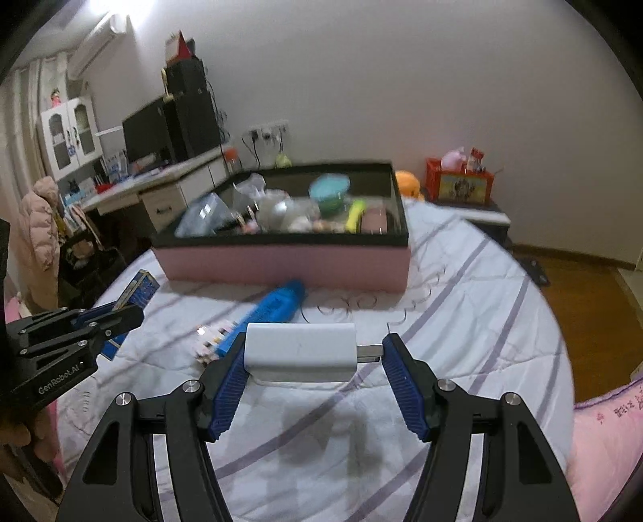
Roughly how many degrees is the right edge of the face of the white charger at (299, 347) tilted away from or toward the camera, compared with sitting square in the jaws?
3° toward.
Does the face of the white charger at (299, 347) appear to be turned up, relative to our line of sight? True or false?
True.
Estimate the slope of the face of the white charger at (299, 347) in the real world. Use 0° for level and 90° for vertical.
18°.
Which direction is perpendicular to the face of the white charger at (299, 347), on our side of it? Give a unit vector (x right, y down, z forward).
[-0.03, -0.59, -0.81]
